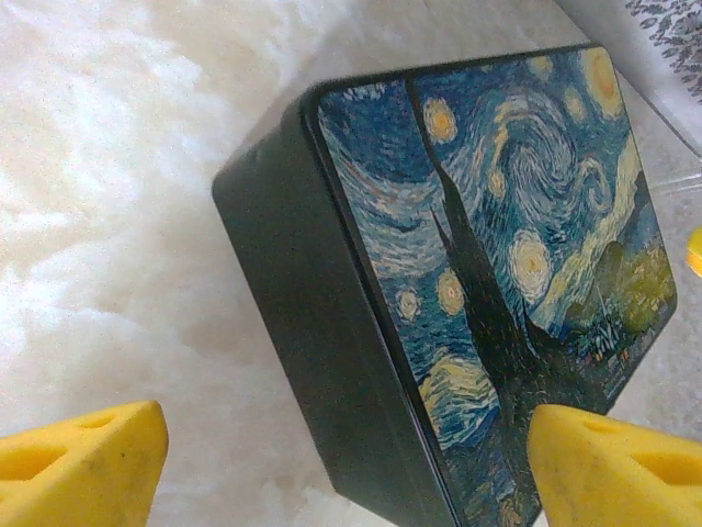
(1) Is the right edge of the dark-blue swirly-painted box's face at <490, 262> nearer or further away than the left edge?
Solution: further away
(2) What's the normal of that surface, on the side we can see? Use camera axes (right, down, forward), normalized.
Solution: x=0.59, y=-0.11, z=-0.80
